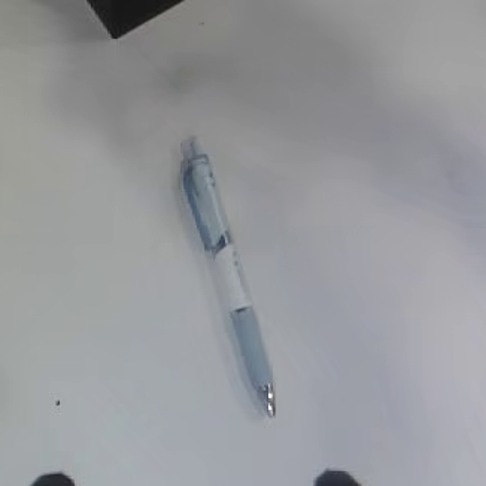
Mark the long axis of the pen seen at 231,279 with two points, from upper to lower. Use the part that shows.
186,141 and 274,415
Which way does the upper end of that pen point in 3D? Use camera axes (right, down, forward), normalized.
[-0.31, -0.92, 0.25]
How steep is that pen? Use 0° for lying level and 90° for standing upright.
1°
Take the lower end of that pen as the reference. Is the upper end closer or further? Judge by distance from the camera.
further
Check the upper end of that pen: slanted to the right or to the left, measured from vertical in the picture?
left
